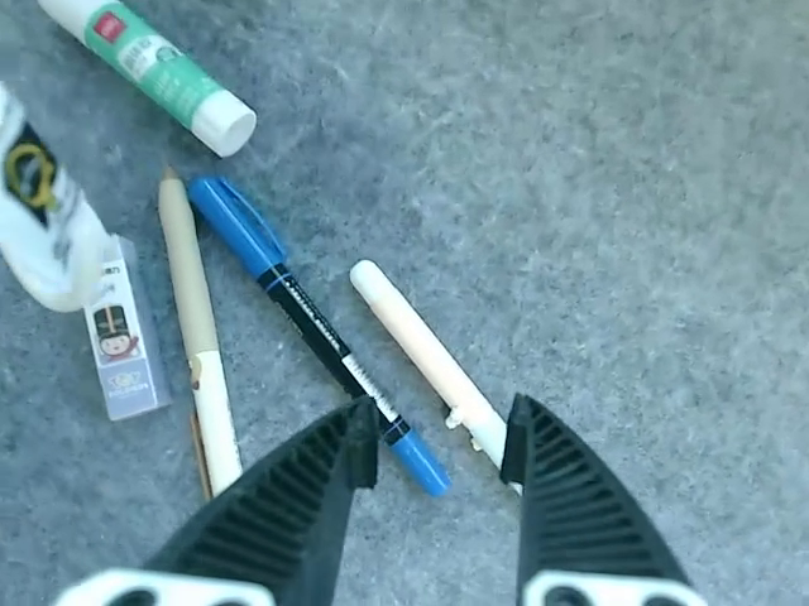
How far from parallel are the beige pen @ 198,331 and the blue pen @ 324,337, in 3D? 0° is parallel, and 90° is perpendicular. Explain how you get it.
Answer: Ends: upper 168,168; lower 228,491
Axis, lower to upper (right, down, forward): [-0.22, -0.97, 0.11]
Other ends: upper 198,177; lower 444,492
Other axis, lower to upper: [-0.62, -0.79, 0.04]
Result: 26 degrees
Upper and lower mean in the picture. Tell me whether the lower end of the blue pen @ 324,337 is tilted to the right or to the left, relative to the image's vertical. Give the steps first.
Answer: Ends: lower 444,492; upper 198,177
Result: right
